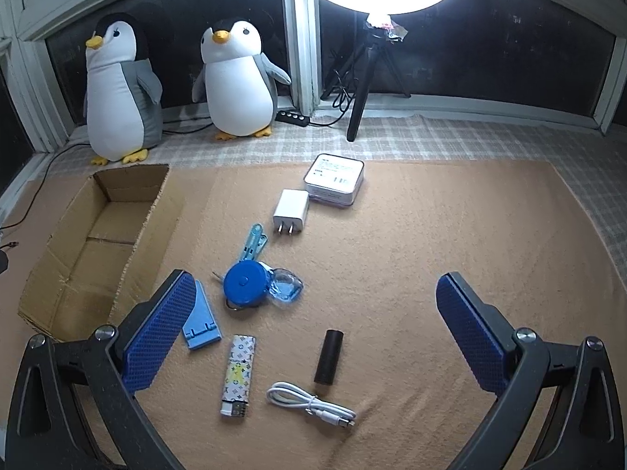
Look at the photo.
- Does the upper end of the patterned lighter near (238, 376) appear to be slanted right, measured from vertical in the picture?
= yes
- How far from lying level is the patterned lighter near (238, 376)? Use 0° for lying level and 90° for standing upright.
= 1 degree
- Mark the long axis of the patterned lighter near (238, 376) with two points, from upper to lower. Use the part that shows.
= (245, 335) and (232, 418)
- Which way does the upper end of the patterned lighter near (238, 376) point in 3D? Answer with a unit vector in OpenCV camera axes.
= x=0.06, y=-0.80, z=0.60
